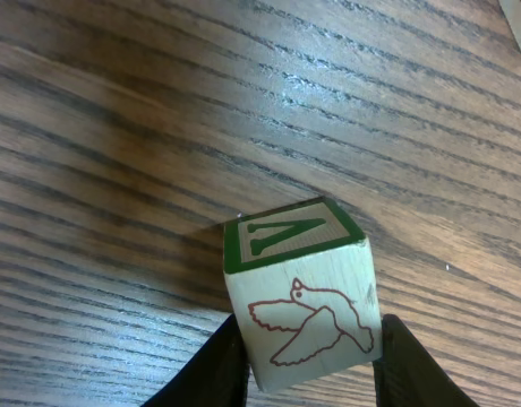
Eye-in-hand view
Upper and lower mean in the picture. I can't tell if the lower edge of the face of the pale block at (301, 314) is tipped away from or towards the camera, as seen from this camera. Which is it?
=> Away
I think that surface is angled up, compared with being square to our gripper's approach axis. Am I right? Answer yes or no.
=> Yes
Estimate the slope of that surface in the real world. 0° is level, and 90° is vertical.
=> 8 deg
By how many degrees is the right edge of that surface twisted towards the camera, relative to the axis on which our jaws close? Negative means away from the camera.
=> -8
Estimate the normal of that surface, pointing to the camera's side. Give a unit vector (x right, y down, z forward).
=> [0.00, 0.26, -0.97]
